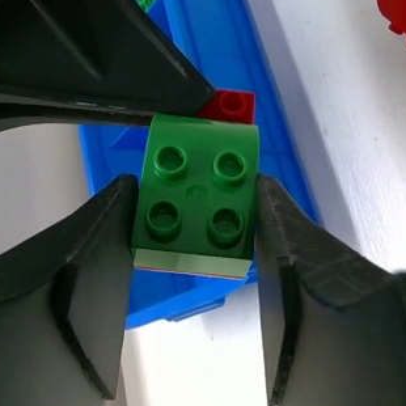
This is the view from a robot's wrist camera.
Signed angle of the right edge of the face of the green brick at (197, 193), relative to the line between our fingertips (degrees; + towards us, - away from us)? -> -2
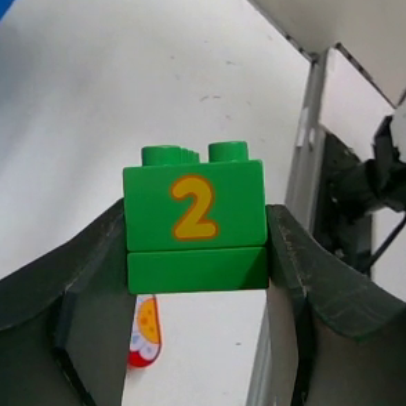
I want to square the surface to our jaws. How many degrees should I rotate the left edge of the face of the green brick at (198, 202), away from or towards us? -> Turn it towards us by 3 degrees
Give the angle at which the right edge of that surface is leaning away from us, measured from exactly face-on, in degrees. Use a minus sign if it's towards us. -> -6
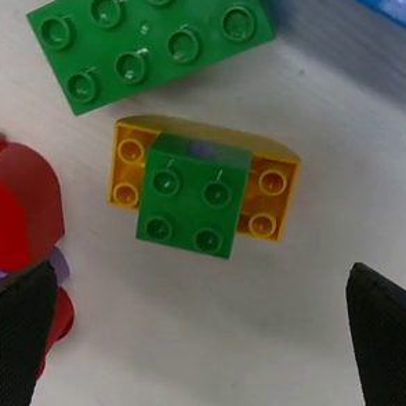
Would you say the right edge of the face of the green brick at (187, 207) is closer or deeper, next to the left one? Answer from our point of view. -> Closer
